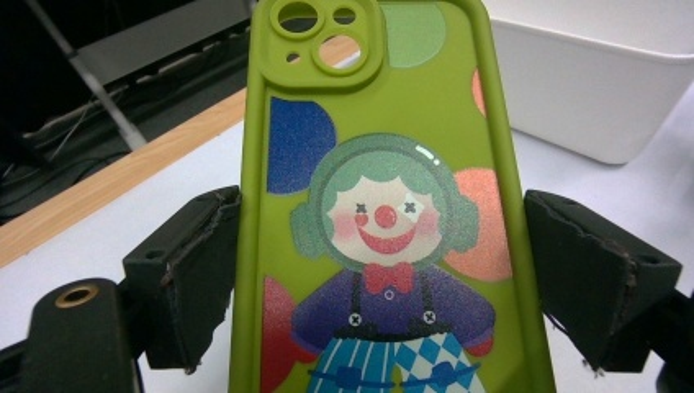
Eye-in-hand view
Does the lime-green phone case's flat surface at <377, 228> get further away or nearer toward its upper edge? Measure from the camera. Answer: further away
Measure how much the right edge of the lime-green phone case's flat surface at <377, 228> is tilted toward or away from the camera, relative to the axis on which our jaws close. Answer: 0 deg
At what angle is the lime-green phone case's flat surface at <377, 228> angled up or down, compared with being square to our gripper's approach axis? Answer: up by 34 deg
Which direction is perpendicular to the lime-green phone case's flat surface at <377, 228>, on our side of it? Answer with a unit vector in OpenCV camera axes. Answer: [0.00, -0.29, -0.96]
